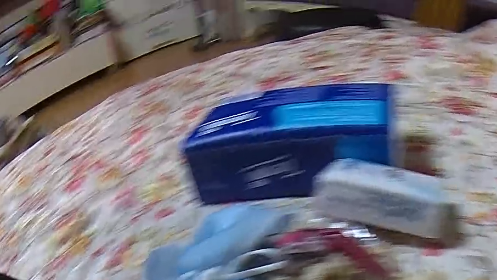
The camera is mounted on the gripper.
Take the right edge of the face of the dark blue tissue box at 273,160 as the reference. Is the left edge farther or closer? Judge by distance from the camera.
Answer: farther
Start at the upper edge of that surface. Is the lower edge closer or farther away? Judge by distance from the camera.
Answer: farther away
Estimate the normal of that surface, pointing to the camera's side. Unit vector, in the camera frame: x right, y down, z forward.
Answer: x=-0.26, y=0.43, z=-0.87
